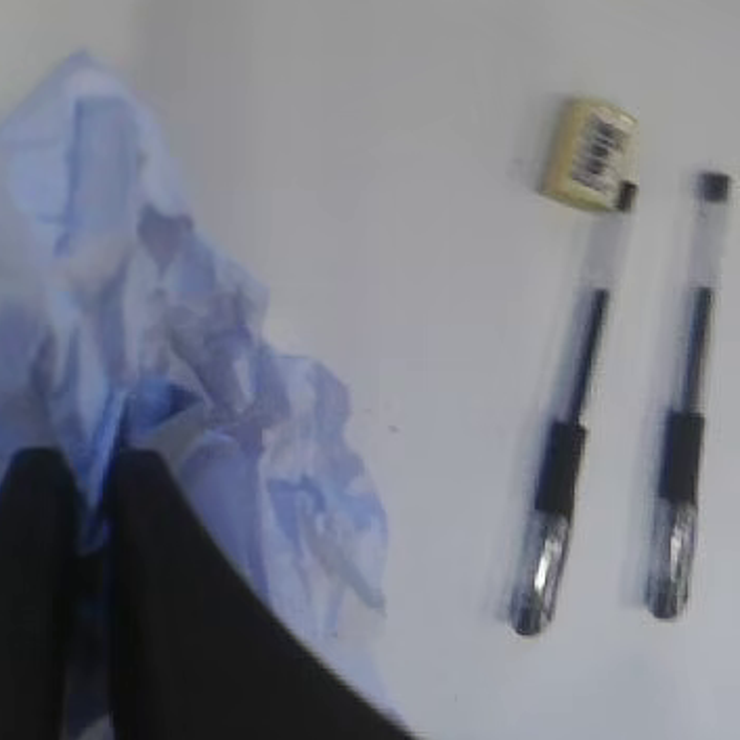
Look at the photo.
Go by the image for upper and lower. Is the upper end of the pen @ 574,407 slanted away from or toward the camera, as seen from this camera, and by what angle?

away from the camera by 7°

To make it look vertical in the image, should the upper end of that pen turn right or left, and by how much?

turn it left by 12°

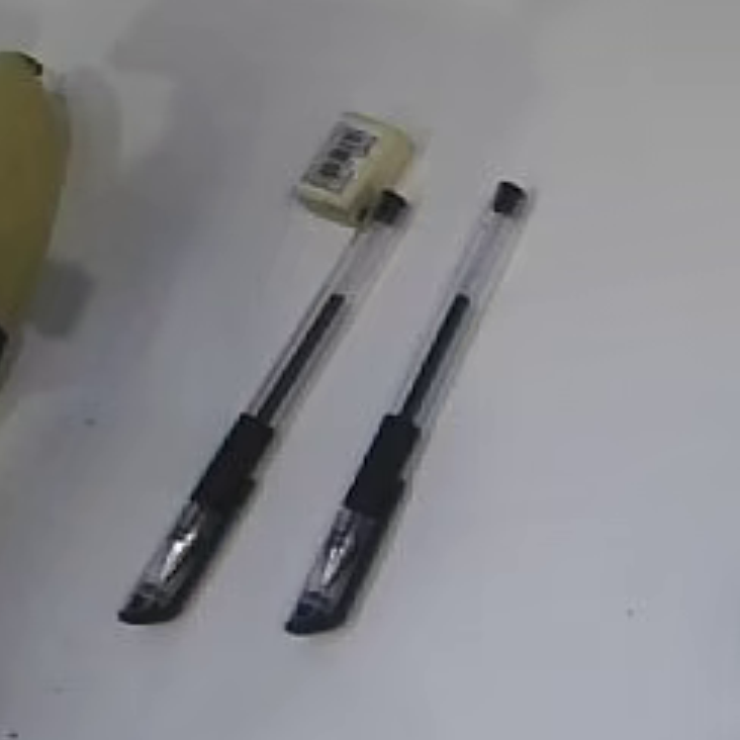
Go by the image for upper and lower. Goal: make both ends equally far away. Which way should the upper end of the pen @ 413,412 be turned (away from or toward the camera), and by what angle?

turn it toward the camera by 21°

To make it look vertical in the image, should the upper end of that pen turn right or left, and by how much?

turn it left by 25°

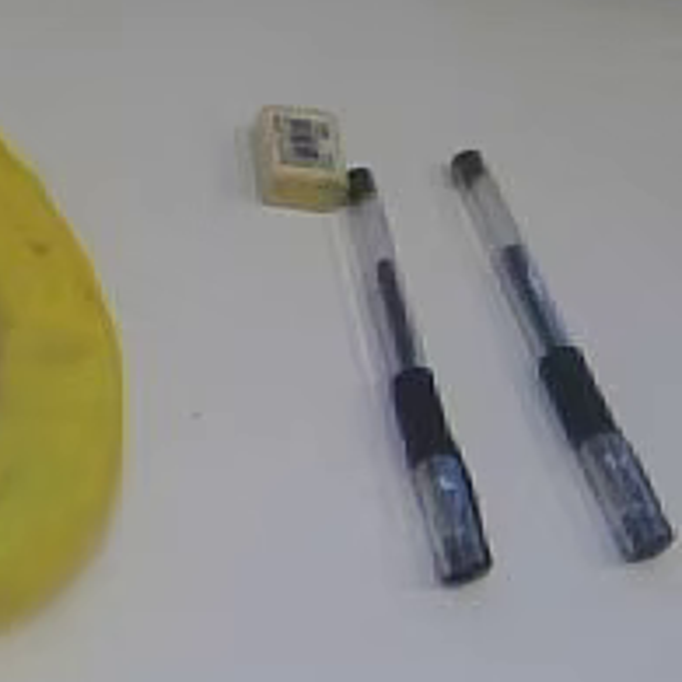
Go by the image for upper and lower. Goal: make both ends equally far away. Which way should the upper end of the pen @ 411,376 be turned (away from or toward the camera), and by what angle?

turn it toward the camera by 44°

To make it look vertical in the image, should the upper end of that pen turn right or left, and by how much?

turn it right by 16°

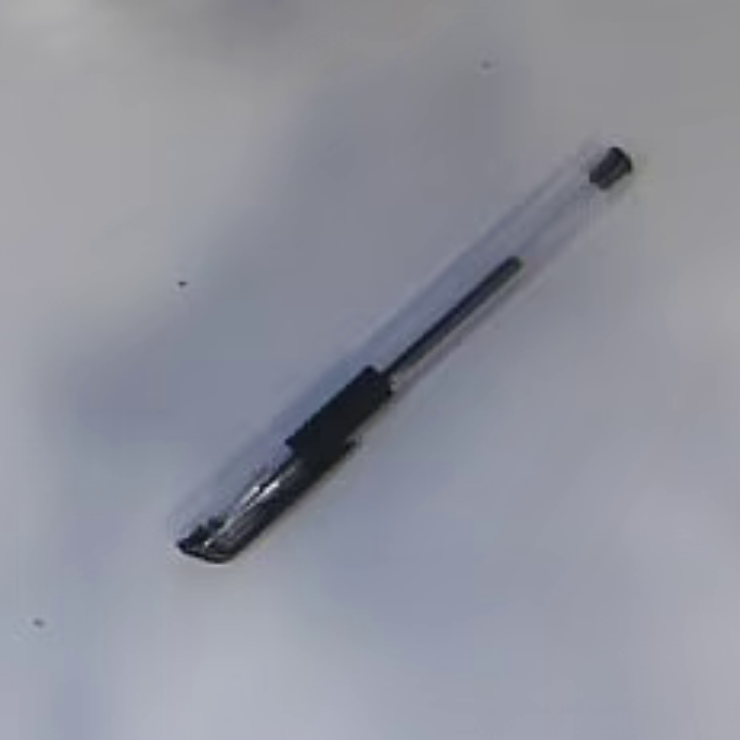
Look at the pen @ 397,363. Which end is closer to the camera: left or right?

the left end

